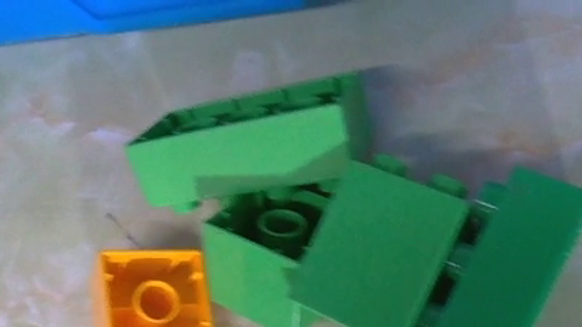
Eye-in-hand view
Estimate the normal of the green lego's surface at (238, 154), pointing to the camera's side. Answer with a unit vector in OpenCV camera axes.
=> x=-0.31, y=0.26, z=-0.91
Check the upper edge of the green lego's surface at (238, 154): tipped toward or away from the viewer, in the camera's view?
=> toward the viewer
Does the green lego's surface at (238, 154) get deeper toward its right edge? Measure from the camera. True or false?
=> false
